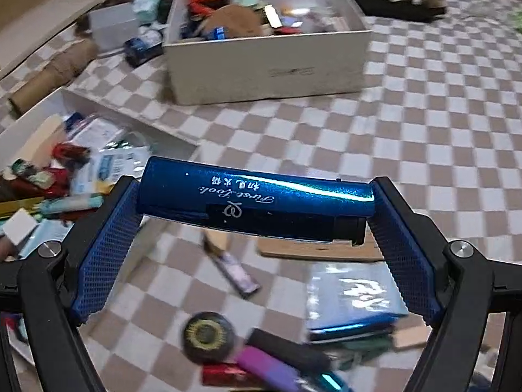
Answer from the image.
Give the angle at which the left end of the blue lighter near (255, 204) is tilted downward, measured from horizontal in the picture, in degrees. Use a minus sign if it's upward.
-9
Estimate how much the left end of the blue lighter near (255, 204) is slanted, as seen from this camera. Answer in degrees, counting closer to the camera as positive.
0
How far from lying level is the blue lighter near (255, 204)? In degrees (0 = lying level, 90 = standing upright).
8°
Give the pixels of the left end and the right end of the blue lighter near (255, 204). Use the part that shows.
(139, 180) and (373, 217)
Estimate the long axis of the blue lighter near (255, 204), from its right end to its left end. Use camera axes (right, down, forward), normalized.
x=-0.99, y=-0.16, z=-0.01
